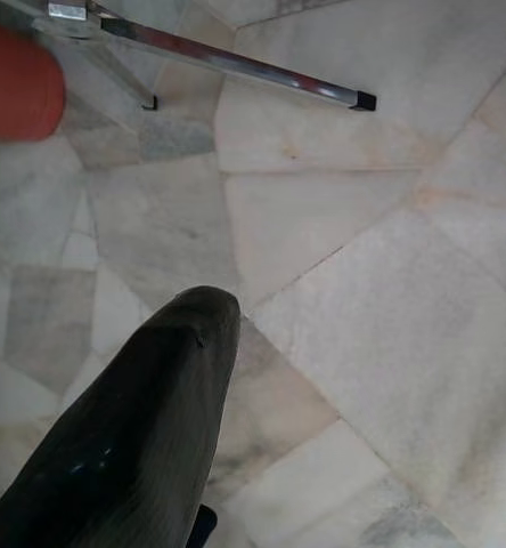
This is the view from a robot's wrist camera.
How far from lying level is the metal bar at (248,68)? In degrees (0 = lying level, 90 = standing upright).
57 deg.
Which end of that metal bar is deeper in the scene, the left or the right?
The right end.
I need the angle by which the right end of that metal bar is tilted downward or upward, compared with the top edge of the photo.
16 deg downward.
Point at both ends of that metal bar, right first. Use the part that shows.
(376,104) and (95,24)
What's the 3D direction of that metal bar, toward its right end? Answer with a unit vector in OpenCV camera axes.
[0.92, 0.01, 0.40]
